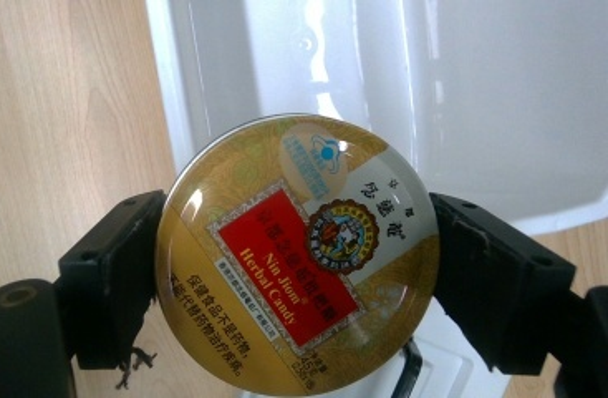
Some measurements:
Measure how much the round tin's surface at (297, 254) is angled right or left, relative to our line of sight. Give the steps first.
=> Normal (right, down, forward): (0.18, 0.12, -0.98)
Result: Right by 9°
